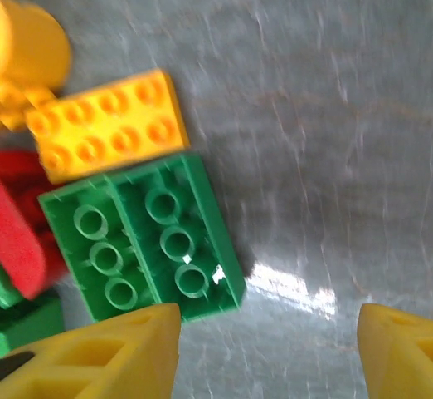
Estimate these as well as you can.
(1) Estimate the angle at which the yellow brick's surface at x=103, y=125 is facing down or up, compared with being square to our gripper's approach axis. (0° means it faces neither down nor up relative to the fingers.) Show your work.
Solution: Normal (right, down, forward): x=-0.23, y=0.15, z=-0.96
Fingers: x=0.14, y=-0.44, z=0.88
Result: 18 degrees up
